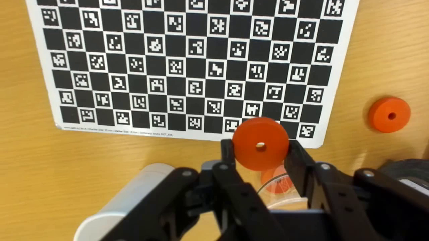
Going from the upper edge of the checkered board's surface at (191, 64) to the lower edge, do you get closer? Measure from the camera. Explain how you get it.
Normal (right, down, forward): (-0.07, 0.39, -0.92)
Result: No.
